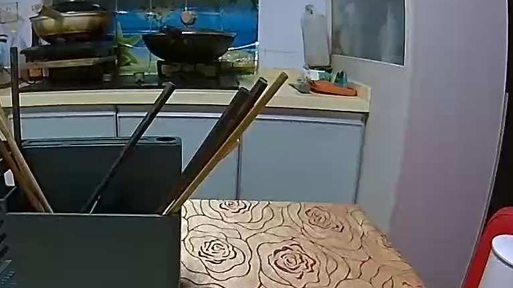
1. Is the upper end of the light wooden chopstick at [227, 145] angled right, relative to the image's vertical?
yep
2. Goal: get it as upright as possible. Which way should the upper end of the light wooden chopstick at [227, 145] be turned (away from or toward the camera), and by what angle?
turn it away from the camera by 11 deg
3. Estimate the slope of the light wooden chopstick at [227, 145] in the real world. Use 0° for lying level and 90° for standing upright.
54 deg
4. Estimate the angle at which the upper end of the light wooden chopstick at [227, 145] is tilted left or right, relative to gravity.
right by 36 deg
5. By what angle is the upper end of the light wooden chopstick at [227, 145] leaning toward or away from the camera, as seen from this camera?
toward by 21 deg
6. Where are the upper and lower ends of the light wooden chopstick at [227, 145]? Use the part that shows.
[285, 73] and [167, 216]
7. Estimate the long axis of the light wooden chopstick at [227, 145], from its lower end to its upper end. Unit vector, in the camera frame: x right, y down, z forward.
[0.63, -0.72, -0.30]
